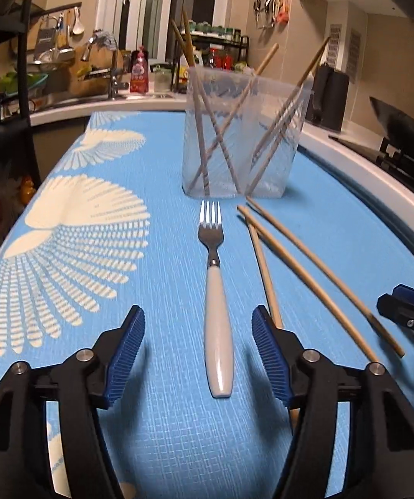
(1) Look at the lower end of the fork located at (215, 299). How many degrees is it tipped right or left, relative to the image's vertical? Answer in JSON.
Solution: {"direction": "right", "degrees": 4}
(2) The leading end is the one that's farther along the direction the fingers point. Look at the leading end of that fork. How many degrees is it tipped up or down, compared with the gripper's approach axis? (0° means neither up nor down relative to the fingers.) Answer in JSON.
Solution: {"direction": "up", "degrees": 23}
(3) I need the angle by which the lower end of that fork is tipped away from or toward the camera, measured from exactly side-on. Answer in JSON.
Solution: {"direction": "toward", "degrees": 49}
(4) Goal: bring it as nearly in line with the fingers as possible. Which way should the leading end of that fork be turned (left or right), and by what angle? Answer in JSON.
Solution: {"turn": "none", "degrees": 0}
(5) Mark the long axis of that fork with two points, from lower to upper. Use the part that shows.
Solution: (221, 397) and (208, 200)
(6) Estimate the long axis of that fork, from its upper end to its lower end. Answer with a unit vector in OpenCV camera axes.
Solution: [0.03, 0.62, -0.79]
